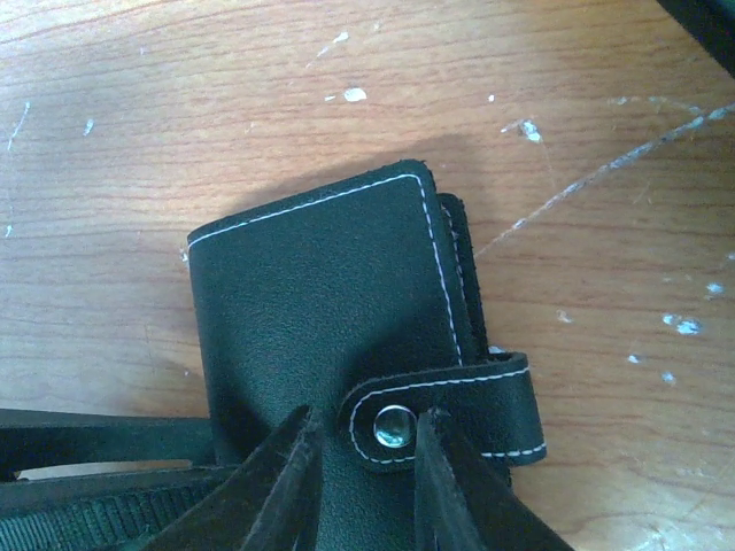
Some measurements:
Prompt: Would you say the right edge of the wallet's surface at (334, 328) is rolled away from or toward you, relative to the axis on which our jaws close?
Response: toward me

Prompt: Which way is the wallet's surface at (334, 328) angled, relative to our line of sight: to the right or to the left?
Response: to the left

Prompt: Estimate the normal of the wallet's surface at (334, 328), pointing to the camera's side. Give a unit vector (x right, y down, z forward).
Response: x=-0.32, y=-0.05, z=-0.95

